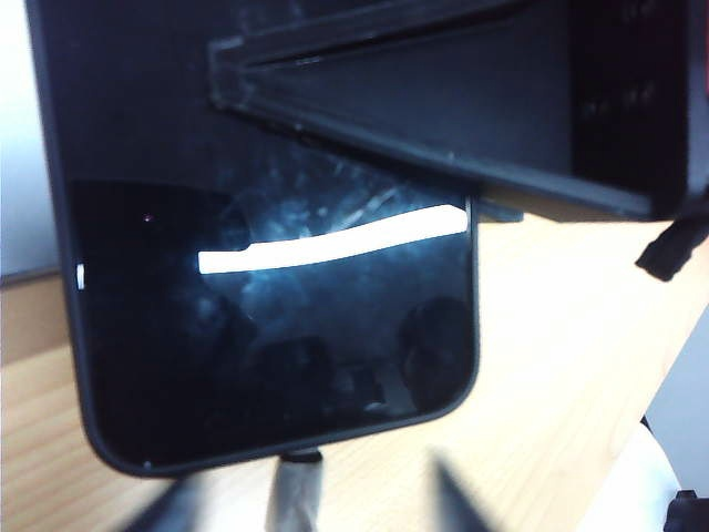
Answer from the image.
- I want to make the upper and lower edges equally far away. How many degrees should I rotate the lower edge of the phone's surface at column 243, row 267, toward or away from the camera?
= Turn it 6° toward the camera.
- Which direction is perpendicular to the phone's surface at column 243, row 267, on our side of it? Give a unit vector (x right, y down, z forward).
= [0.31, 0.10, -0.95]
